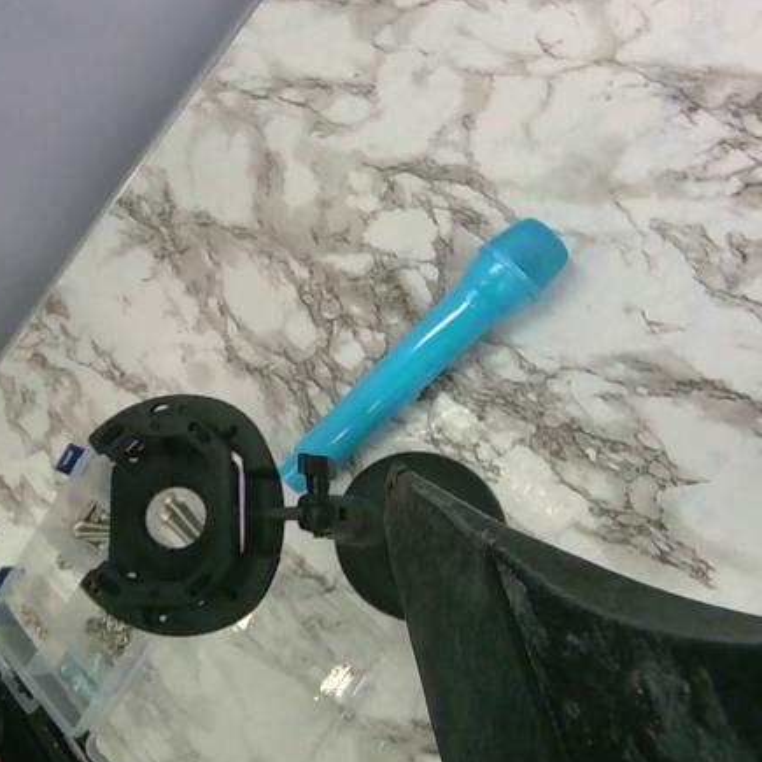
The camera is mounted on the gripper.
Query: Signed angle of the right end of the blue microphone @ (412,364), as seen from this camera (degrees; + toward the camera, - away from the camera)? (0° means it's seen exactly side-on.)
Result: 4
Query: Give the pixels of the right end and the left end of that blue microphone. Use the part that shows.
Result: (554,234) and (284,480)
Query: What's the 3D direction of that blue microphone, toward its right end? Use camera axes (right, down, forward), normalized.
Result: x=0.72, y=-0.68, z=-0.12
